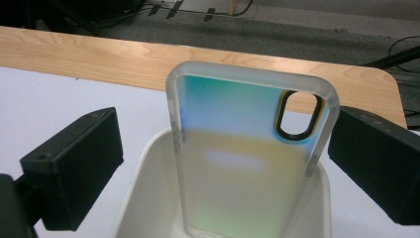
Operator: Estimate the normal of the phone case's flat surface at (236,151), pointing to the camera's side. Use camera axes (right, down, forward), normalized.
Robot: x=-0.19, y=0.57, z=-0.80
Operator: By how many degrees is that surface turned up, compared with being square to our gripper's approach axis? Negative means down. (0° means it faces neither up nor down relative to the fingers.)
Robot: -19
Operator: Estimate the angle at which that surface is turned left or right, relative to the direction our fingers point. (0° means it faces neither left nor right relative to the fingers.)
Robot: 12 degrees left
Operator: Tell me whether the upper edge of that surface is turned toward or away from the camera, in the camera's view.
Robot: toward the camera
